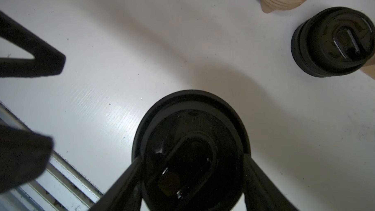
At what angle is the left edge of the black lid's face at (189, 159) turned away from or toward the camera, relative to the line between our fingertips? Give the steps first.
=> Normal (right, down, forward): x=-0.05, y=0.06, z=-1.00
Line between the fingertips: x=1.00, y=0.00, z=-0.03
Result: 1 deg away
